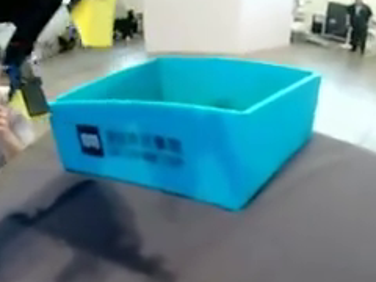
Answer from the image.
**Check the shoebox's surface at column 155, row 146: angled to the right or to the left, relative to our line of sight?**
to the left

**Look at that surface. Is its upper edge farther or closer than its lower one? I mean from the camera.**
closer

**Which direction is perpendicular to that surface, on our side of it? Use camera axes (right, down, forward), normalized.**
[-0.55, 0.38, -0.74]

